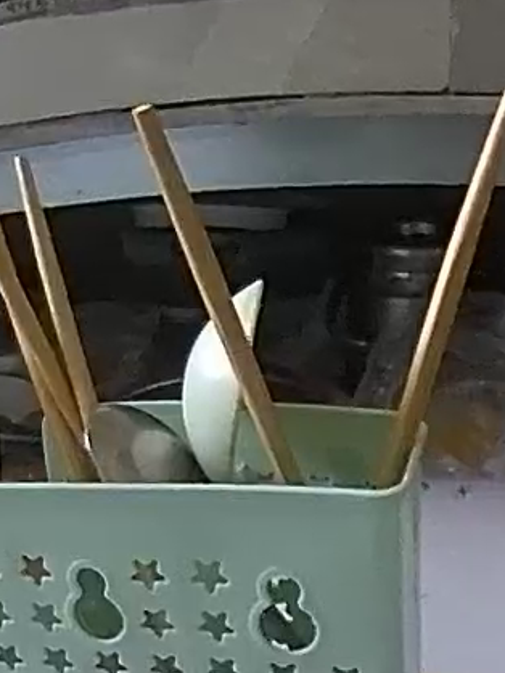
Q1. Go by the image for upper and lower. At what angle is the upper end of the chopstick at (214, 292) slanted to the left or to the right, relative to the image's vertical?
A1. left by 22 deg

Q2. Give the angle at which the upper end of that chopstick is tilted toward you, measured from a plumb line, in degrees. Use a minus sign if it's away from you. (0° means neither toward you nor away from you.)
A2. 8

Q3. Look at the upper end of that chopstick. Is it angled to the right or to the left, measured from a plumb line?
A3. left

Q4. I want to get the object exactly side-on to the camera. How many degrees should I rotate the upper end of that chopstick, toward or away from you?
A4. turn it away from me by 21 deg

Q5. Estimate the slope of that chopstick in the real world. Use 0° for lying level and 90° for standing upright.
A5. 72 deg

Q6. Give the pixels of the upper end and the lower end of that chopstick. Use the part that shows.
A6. (141, 105) and (292, 481)

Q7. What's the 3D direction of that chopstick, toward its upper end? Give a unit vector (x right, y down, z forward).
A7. [-0.34, -0.85, -0.40]

